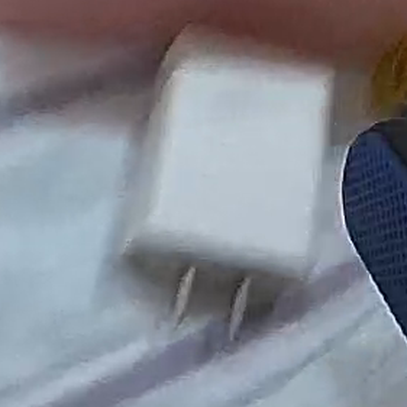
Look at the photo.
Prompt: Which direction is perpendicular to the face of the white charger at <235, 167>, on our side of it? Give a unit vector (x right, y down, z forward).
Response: (0.26, -0.32, -0.91)

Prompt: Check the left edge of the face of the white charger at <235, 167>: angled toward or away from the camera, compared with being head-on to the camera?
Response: toward

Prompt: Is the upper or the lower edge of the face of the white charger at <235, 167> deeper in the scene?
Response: the upper edge

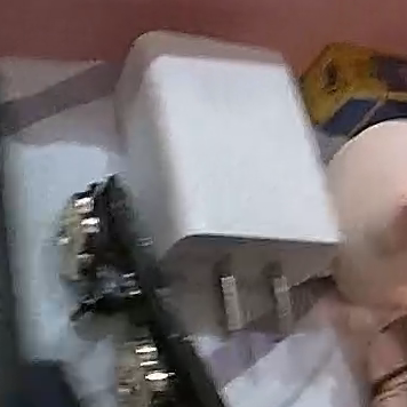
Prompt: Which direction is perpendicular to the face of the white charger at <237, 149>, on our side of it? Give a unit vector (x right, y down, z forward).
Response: (0.41, -0.51, -0.76)

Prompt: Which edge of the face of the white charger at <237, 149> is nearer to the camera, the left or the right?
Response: the left edge

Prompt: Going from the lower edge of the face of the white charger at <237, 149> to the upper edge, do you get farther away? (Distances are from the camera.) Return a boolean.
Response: true

